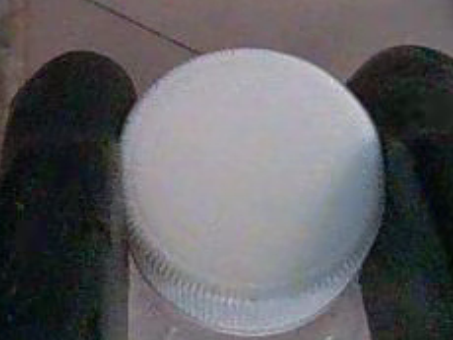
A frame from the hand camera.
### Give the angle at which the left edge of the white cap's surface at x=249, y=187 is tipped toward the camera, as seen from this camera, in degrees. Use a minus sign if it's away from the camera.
4

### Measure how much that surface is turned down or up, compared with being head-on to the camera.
Up by 15 degrees.

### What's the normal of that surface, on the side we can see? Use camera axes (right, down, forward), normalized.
(0.05, -0.29, -0.96)

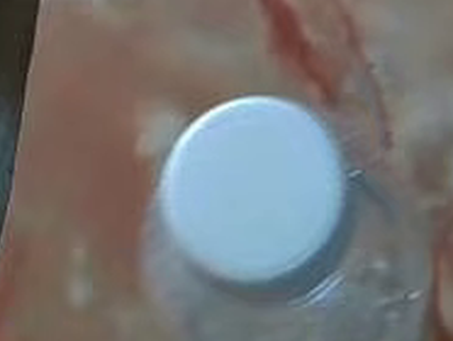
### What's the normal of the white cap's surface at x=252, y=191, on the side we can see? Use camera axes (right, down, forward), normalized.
(-0.13, -0.21, -0.97)

